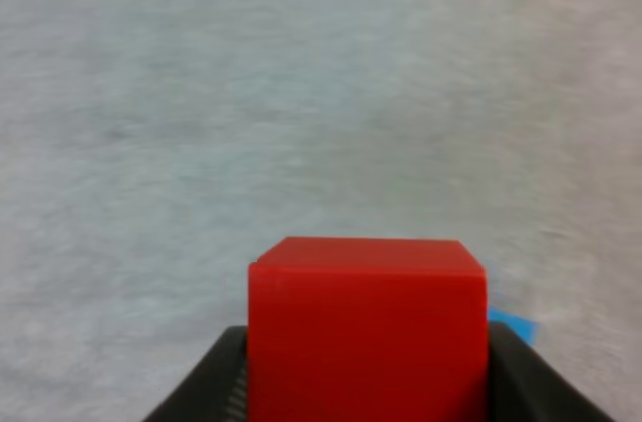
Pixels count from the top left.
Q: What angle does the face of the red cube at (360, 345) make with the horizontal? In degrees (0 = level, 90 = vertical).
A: 2°
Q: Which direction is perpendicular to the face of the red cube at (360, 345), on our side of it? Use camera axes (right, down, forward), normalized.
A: [-0.01, -0.03, -1.00]
